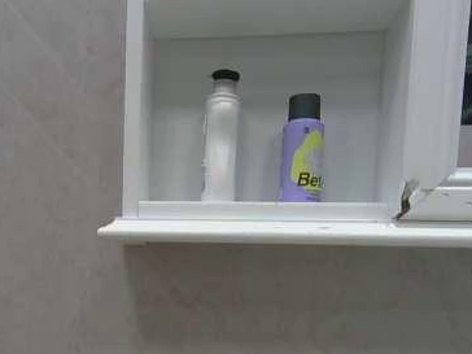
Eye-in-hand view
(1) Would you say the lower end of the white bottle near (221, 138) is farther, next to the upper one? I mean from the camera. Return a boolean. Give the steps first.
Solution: Ends: lower (217, 202); upper (225, 69)
Axis, upper to lower (right, down, forward): (-0.04, 0.99, -0.17)
Result: false
